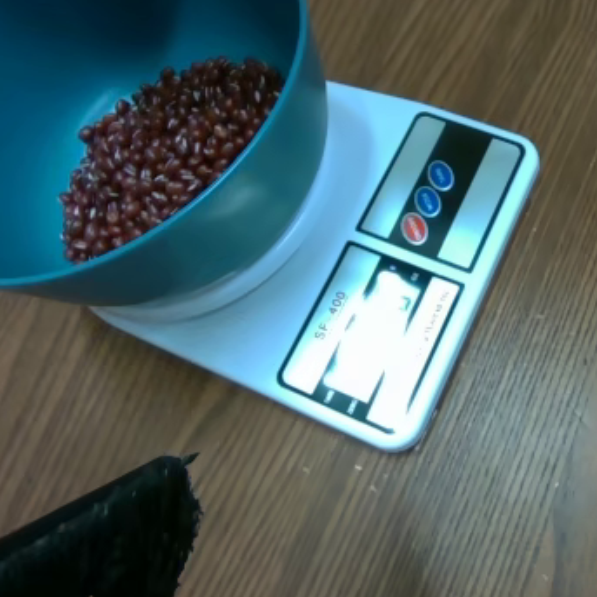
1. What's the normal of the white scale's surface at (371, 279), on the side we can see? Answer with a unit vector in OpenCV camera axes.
x=-0.37, y=-0.33, z=-0.87
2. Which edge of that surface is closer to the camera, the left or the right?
The right edge.
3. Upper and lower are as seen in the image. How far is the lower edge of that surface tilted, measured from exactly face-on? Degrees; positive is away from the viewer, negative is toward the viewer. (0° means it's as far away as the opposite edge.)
-22
